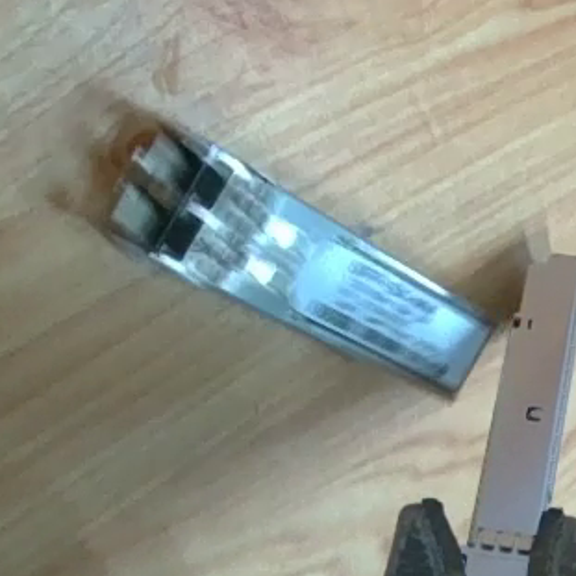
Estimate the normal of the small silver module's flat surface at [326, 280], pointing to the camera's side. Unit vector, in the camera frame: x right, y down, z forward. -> (0.55, 0.39, -0.74)
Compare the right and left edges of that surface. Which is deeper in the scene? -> the right edge
